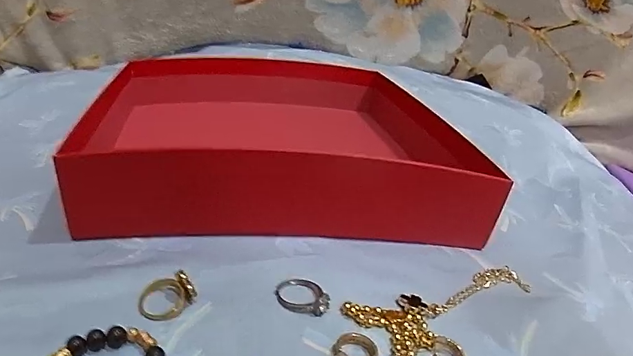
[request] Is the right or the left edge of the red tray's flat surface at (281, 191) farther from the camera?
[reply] Right.
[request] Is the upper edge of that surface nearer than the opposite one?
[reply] Yes.
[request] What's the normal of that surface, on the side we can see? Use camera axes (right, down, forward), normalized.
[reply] x=0.21, y=0.46, z=-0.86
